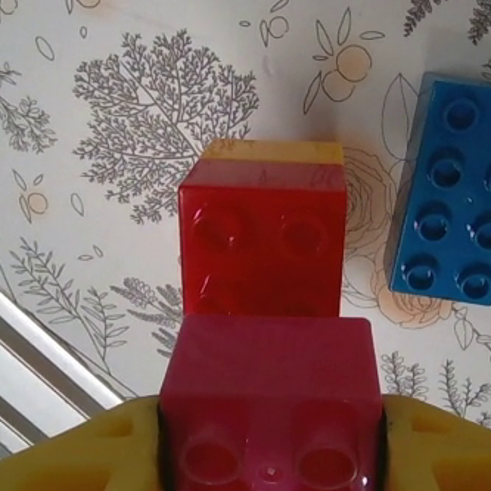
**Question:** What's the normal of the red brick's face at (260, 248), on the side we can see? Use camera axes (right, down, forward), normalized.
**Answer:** (-0.08, 0.29, -0.95)

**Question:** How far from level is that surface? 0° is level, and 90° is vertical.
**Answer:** 8 degrees.

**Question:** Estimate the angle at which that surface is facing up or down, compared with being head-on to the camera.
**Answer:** Down by 17 degrees.

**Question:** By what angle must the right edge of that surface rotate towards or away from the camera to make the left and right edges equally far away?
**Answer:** Turn it away from the camera by 3 degrees.

